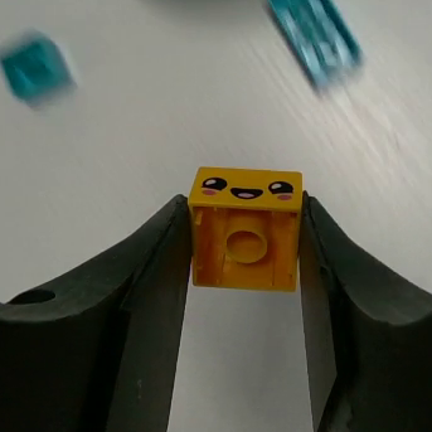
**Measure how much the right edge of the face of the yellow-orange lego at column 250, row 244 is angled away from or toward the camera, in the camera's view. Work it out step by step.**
Normal (right, down, forward): [-0.17, 0.37, -0.91]
Result: 7° toward

